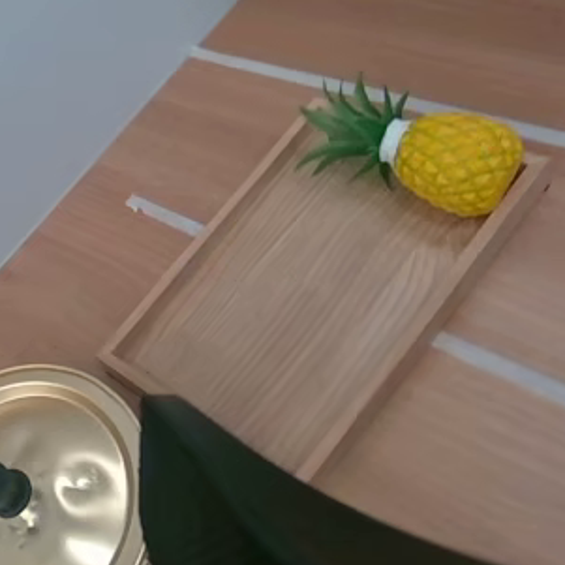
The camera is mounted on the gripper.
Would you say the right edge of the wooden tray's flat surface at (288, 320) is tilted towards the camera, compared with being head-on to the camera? yes
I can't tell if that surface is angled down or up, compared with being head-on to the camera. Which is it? up
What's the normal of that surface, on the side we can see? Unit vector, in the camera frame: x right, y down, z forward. (-0.15, -0.53, -0.83)
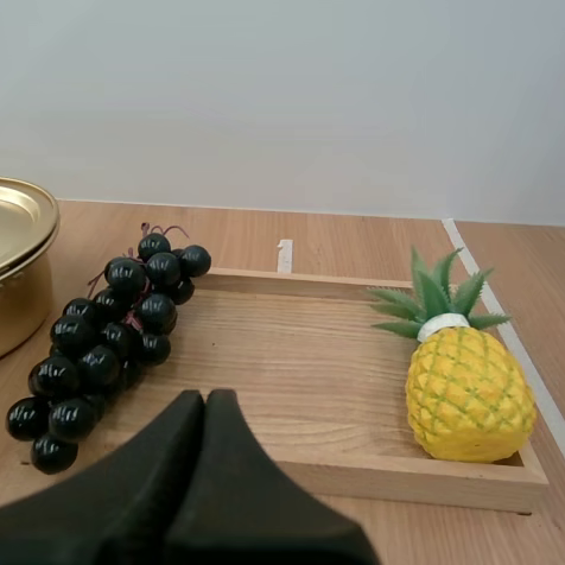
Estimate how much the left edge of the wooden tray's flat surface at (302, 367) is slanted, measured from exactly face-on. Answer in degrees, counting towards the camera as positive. 6
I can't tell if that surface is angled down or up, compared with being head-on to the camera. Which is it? up
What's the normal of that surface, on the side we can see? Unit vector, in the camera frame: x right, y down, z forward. (0.05, -0.81, -0.59)
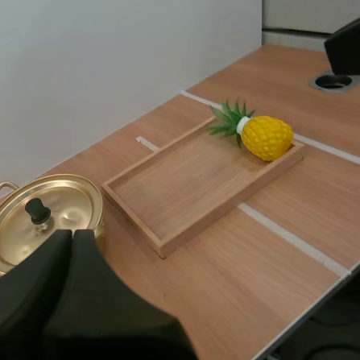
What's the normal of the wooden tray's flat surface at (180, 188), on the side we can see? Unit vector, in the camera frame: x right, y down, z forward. (-0.13, -0.71, -0.69)
